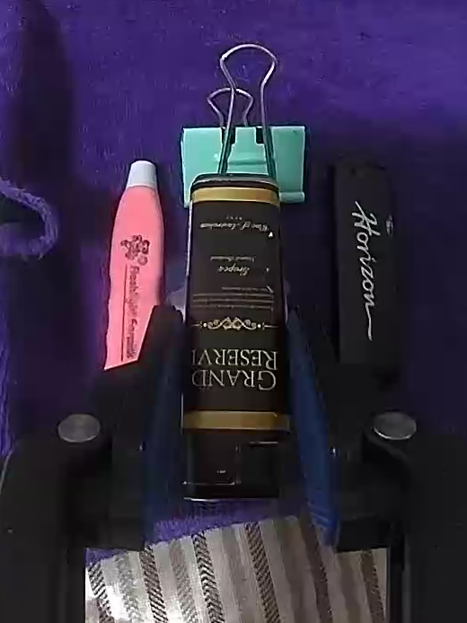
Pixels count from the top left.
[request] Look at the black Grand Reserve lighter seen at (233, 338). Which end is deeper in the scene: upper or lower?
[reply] upper
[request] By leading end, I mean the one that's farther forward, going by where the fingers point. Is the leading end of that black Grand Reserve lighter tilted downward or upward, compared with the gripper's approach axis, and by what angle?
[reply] up by 42°
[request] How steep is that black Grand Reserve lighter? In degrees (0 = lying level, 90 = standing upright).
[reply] 2°
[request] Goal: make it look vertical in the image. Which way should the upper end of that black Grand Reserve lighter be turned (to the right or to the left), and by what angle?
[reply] turn it right by 2°
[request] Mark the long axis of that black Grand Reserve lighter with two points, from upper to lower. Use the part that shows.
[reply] (227, 175) and (240, 499)
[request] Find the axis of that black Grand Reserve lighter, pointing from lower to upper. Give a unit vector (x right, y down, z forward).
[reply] [-0.04, -0.94, 0.33]
